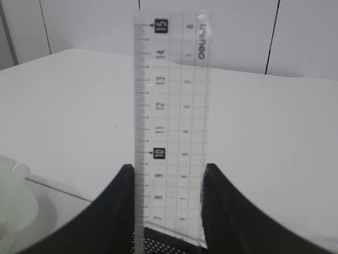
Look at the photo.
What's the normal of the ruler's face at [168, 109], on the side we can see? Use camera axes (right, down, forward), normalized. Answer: [0.01, 0.28, -0.96]
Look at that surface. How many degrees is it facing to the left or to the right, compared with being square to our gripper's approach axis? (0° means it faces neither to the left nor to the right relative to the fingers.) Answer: 1° left
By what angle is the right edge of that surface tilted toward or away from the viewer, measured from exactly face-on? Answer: 0°
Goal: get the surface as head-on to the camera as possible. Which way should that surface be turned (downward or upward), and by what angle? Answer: Turn it 12° up
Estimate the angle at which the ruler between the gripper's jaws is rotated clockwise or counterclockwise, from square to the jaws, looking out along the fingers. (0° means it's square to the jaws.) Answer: 1° CCW
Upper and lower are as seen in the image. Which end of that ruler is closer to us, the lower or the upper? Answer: Upper
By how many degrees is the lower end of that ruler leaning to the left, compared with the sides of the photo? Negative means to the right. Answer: -1
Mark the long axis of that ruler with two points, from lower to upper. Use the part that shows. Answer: [171, 253] and [169, 12]
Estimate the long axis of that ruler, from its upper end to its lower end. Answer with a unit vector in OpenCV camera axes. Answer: [0.01, 0.96, 0.28]
